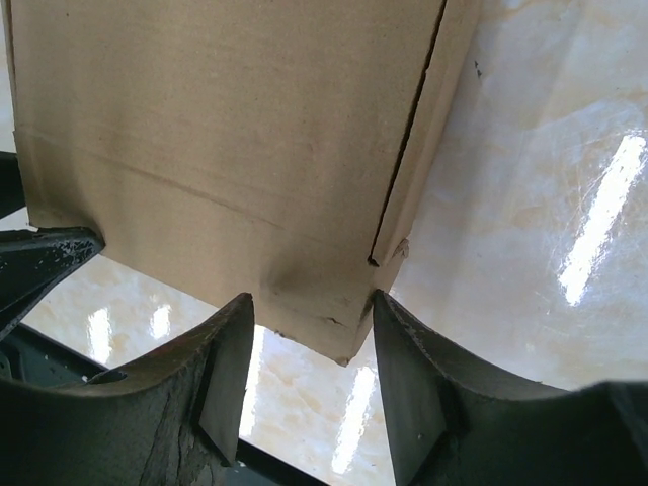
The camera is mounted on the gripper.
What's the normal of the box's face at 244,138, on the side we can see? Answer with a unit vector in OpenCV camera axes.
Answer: [-0.39, 0.32, -0.86]
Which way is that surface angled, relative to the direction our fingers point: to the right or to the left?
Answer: left
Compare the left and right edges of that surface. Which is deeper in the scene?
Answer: left
